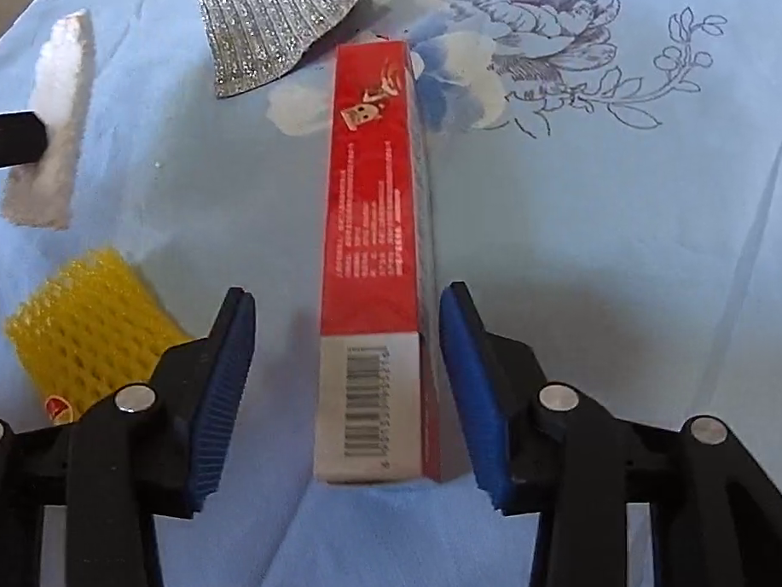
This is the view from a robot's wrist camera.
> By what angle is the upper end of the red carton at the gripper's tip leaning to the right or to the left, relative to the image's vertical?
1 degree left
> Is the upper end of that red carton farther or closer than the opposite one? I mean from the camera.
farther
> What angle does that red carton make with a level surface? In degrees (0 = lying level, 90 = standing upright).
3 degrees
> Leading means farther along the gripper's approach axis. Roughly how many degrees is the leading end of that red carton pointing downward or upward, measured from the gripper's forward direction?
41 degrees up
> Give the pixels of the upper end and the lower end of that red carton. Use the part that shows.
[368, 40] and [377, 482]
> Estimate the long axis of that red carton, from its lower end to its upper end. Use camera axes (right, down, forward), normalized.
[-0.03, -0.94, 0.35]
